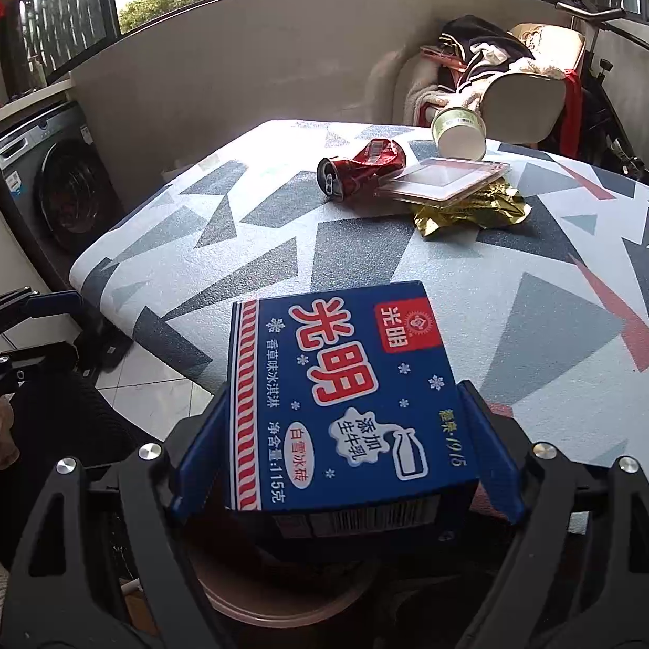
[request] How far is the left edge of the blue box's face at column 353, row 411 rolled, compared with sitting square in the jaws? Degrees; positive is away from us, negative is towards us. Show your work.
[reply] Normal (right, down, forward): (-0.05, -0.59, -0.81)
Line between the fingertips: (1.00, 0.01, -0.07)
Result: 0
